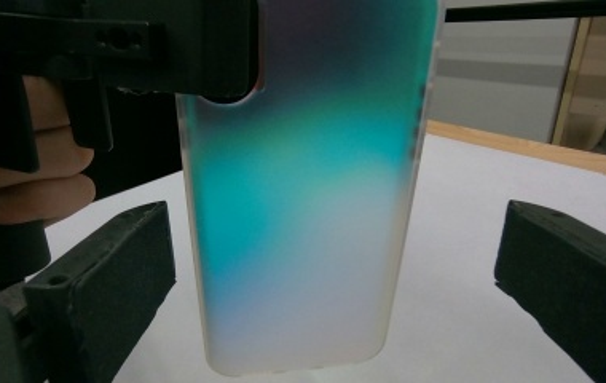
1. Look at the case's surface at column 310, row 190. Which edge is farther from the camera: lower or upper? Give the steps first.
Normal (right, down, forward): [0.12, 0.42, -0.90]
Result: lower
